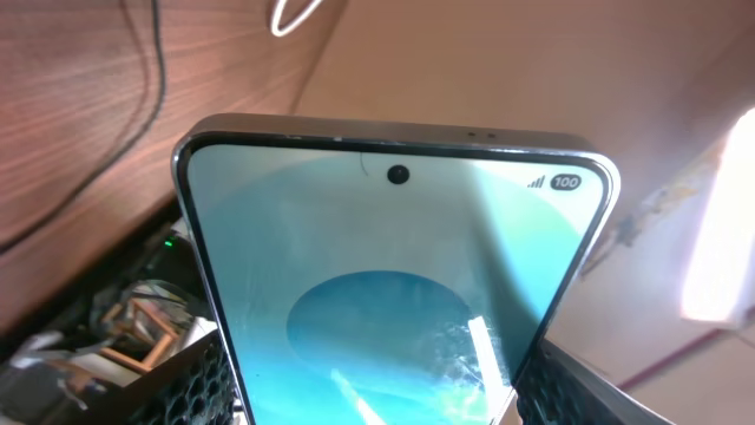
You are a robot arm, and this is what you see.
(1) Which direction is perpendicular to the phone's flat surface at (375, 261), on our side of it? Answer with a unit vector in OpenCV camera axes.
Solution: x=-0.01, y=0.54, z=-0.84
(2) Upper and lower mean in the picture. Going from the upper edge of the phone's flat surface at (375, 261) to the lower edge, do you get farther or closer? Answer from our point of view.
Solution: farther
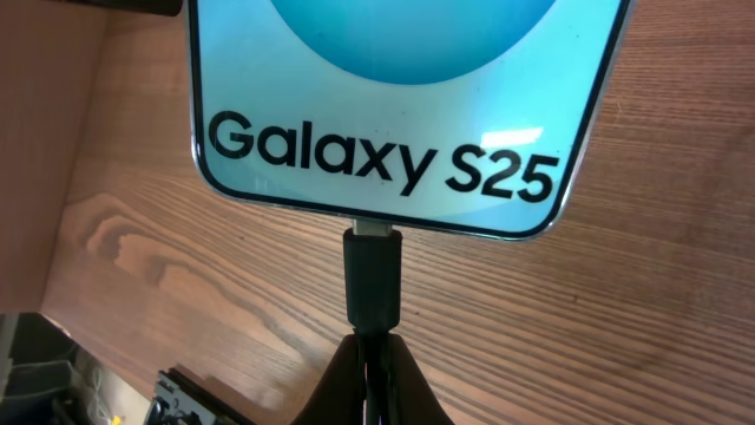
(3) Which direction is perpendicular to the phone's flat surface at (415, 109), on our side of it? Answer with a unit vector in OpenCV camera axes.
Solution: x=-0.12, y=0.34, z=-0.93
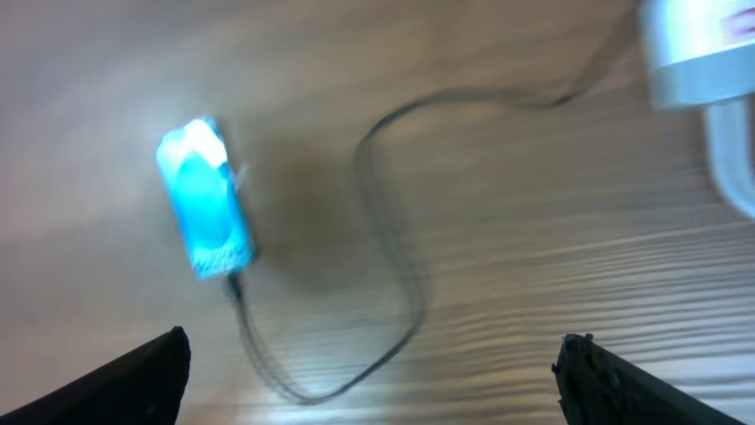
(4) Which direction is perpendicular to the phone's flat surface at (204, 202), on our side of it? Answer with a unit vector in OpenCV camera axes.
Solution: x=-0.24, y=0.12, z=-0.96
